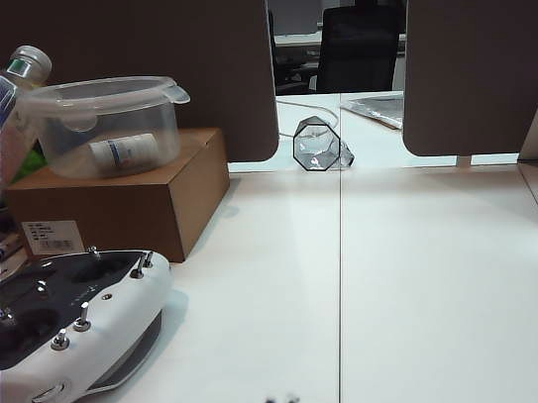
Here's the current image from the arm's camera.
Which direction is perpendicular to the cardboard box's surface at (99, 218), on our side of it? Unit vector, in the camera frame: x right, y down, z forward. x=-0.13, y=0.38, z=-0.91
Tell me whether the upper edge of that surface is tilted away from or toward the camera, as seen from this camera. Toward
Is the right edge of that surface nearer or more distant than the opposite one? Nearer
